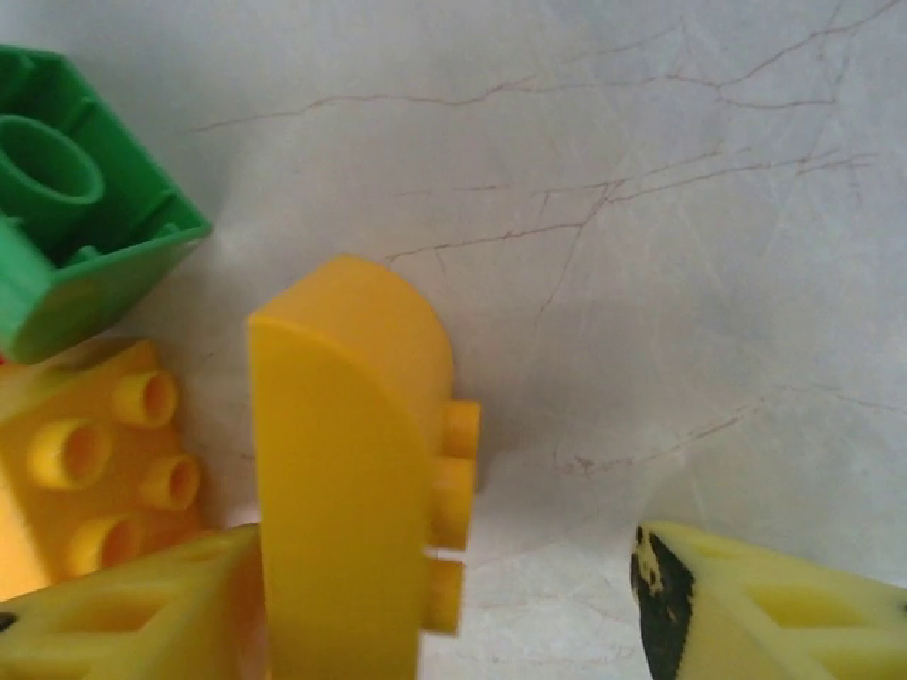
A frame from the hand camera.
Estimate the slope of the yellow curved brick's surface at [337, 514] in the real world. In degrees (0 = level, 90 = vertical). 7 deg.
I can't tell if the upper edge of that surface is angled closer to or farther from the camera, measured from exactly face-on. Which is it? Closer.
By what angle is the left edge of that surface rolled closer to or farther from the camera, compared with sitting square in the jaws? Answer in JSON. {"direction": "none", "degrees": 0}
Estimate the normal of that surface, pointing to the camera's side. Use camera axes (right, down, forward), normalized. (0.00, 0.34, -0.94)
